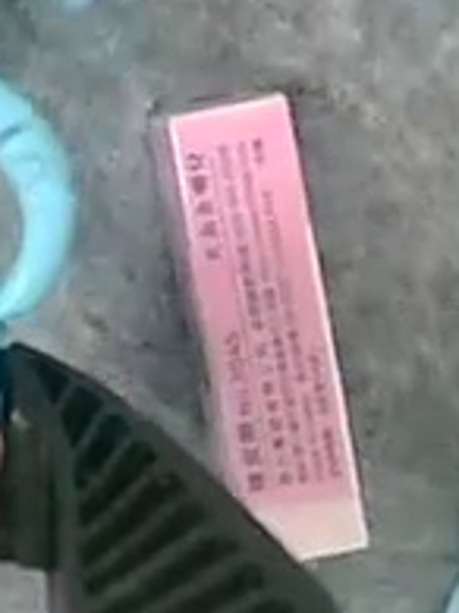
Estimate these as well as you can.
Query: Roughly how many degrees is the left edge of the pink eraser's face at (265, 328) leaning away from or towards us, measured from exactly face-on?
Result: 10 deg towards us.
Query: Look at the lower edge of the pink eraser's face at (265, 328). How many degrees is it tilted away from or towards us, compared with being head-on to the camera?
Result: 7 deg away from us.
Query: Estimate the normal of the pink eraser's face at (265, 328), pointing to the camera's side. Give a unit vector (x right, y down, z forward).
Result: (0.16, 0.10, -0.98)
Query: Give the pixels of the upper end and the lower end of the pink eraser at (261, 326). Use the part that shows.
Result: (217, 104) and (308, 559)
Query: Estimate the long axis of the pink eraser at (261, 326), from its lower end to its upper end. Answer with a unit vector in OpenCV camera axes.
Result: (-0.19, -0.97, -0.13)
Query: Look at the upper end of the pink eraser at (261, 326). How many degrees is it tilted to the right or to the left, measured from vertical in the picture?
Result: 11 deg to the left.
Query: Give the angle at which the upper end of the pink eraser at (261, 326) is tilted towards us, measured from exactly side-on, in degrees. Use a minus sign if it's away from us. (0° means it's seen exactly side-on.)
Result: 9
